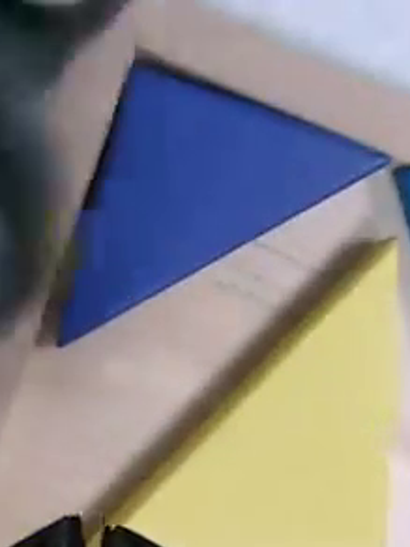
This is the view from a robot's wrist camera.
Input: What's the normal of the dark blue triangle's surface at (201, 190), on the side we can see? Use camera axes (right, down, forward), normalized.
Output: x=0.09, y=-0.09, z=-0.99
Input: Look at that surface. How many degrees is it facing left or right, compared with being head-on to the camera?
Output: Right by 5 degrees.
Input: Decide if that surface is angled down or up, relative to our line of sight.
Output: Up.
